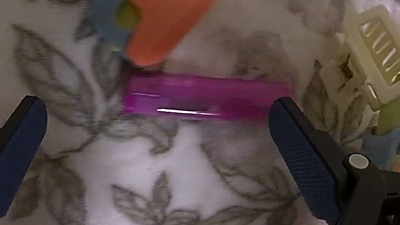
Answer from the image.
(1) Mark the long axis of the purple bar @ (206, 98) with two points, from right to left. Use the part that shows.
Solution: (290, 101) and (122, 91)
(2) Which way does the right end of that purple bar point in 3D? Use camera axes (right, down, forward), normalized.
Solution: [0.95, 0.06, 0.32]
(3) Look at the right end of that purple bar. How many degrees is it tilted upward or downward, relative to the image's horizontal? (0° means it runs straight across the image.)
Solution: downward by 4 degrees
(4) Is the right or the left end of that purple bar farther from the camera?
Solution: the right end
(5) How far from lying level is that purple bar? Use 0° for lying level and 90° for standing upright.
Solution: 3 degrees
